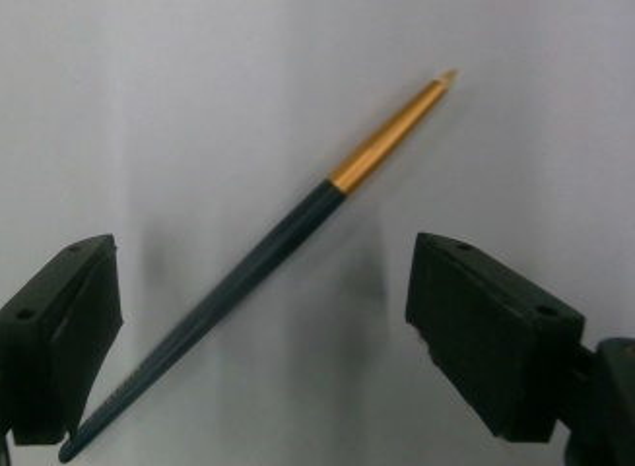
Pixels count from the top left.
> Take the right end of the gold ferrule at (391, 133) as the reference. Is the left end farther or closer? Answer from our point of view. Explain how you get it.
Ends: left (337, 187); right (453, 71)
Axis, right to left (right, down, forward): (-0.70, 0.71, -0.13)
Result: closer
